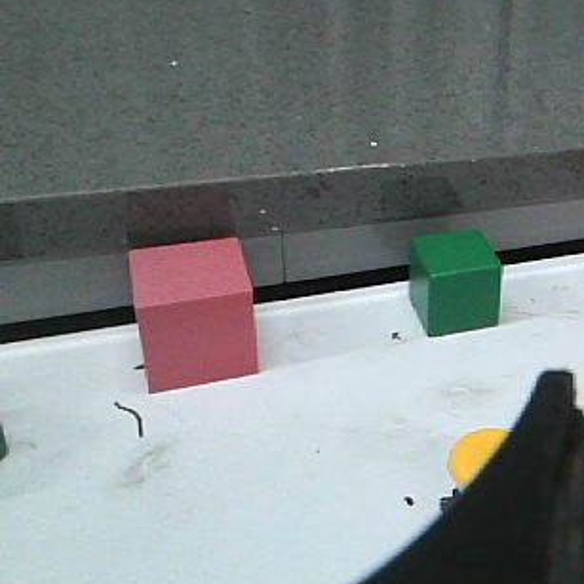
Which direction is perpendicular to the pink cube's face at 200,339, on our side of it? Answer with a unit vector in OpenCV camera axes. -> x=0.17, y=0.57, z=-0.80
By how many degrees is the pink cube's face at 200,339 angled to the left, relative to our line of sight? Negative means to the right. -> -8
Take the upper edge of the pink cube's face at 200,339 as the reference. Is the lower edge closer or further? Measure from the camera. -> Further.
